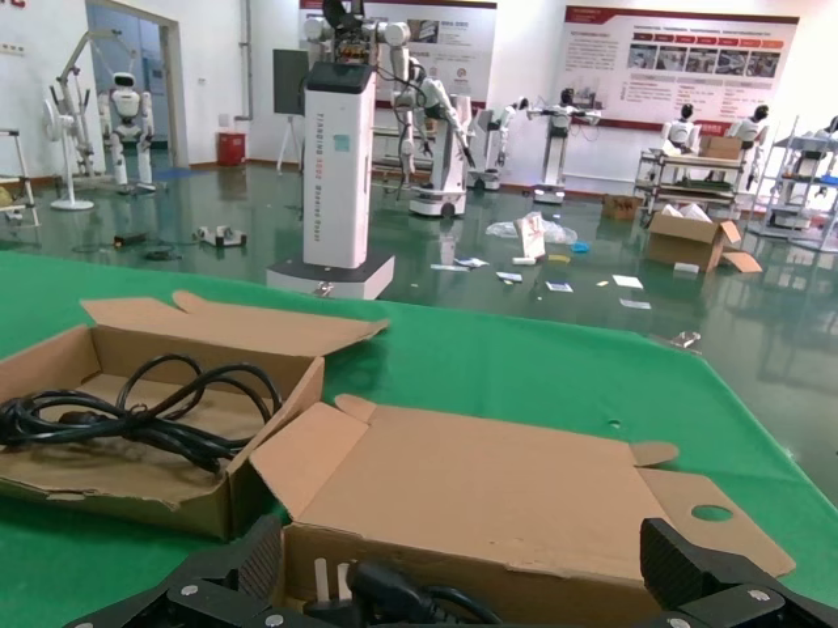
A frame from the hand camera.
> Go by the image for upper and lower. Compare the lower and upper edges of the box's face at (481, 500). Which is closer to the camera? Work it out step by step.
Normal (right, down, forward): x=0.10, y=-0.98, z=-0.15
Result: the lower edge
